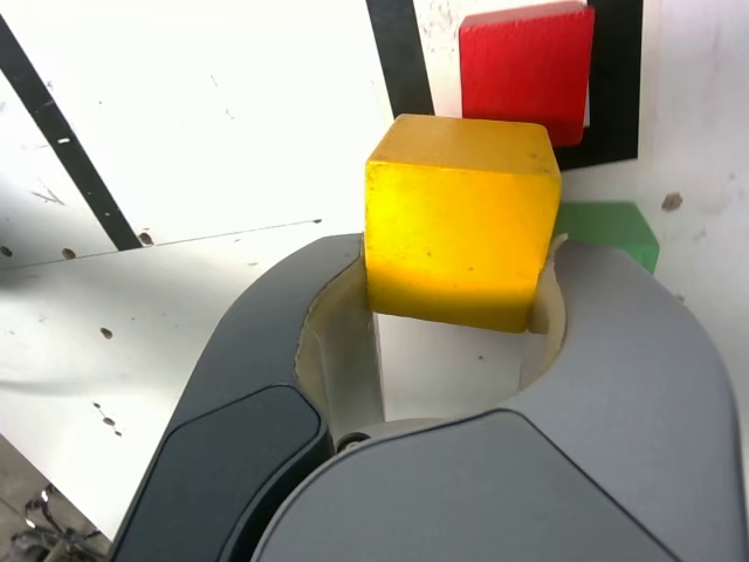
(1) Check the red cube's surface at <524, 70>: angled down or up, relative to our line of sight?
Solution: Down
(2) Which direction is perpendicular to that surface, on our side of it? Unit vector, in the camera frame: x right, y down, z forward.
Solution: x=-0.21, y=0.55, z=-0.81
